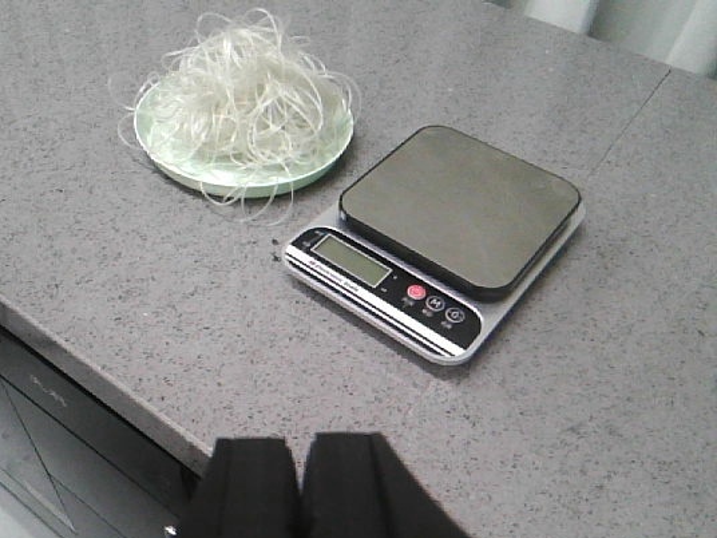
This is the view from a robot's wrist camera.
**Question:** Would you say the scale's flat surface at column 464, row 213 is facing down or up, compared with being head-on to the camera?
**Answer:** up

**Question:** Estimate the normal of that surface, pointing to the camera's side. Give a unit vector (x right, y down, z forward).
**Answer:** x=0.12, y=-0.69, z=-0.72

